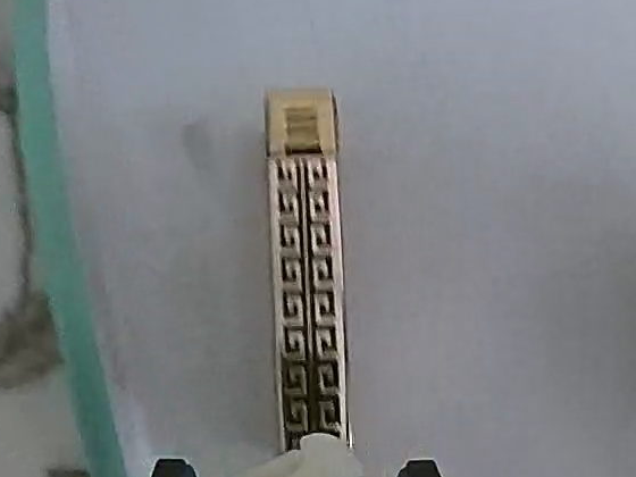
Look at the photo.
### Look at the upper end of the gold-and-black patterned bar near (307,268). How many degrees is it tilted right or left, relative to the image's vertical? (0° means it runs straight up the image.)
4° left

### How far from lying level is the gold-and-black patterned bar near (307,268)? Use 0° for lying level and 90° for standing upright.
1°

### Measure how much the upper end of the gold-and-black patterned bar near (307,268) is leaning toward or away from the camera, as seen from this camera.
12° away

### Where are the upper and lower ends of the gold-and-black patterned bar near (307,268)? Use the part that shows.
(295,89) and (318,447)

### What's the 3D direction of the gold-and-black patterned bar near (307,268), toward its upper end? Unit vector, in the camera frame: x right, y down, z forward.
(-0.07, -0.97, 0.23)

